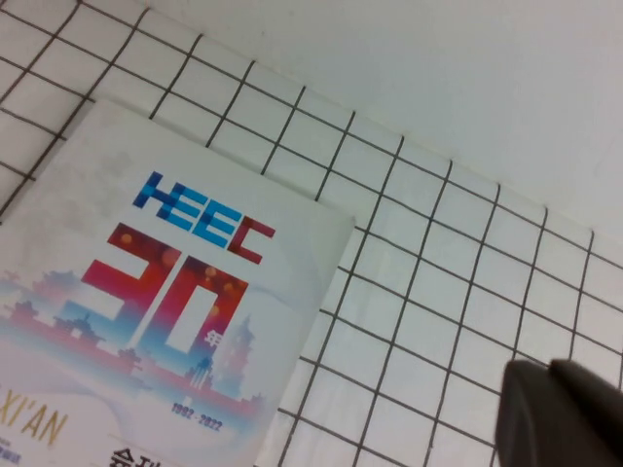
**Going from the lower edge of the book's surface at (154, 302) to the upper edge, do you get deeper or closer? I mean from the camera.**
Deeper.

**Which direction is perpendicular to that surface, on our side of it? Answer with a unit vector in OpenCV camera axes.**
[0.28, -0.41, -0.87]

